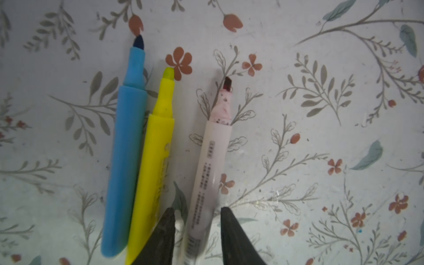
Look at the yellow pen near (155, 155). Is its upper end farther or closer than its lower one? closer
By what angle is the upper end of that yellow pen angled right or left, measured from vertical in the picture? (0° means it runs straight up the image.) 10 deg right
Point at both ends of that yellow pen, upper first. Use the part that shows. (171, 68) and (135, 264)
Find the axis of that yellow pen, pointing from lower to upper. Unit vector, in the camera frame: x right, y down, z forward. x=0.22, y=-0.97, z=-0.07
